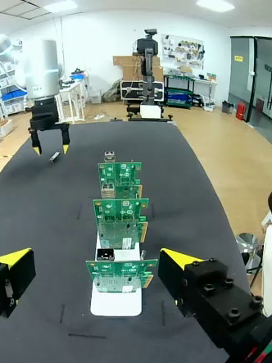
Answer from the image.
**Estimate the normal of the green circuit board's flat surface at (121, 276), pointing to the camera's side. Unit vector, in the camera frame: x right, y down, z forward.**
x=0.09, y=0.64, z=-0.76

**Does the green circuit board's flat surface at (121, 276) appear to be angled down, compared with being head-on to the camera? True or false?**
True

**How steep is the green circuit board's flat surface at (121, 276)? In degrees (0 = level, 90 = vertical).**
90°

